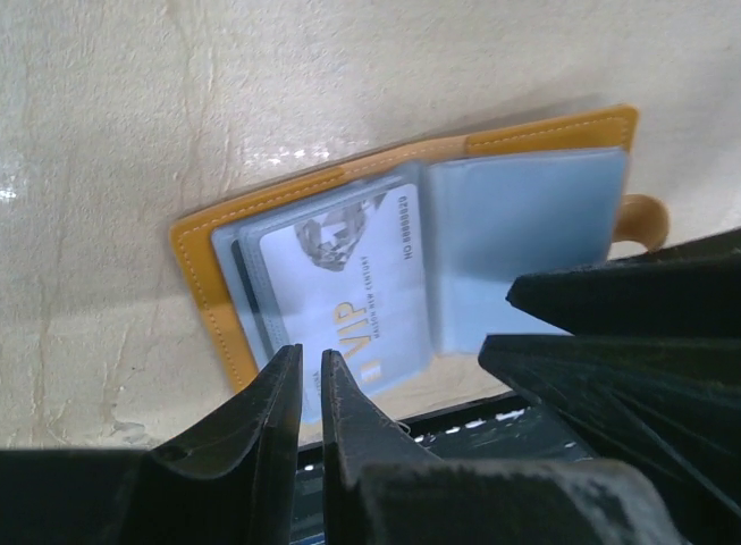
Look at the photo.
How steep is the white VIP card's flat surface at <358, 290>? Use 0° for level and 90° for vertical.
2 degrees
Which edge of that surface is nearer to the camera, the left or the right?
Left
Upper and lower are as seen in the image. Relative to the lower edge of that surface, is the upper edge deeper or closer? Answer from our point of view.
Closer
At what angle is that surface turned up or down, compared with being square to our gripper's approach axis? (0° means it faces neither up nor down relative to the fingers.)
17 degrees up
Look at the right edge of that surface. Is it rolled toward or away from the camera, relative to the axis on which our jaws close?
Away
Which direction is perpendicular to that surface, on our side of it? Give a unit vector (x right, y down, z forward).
x=0.41, y=0.49, z=-0.77
